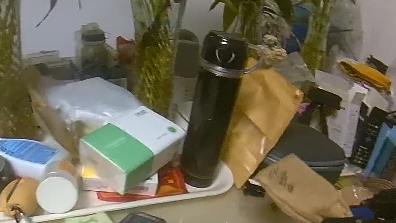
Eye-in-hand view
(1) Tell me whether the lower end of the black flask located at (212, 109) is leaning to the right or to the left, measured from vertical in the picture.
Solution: Left
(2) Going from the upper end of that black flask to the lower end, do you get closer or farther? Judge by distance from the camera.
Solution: Farther
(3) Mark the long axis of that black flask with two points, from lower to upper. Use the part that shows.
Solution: (192, 186) and (225, 32)
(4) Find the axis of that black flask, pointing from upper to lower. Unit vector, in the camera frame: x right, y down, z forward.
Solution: [-0.20, 0.90, 0.39]
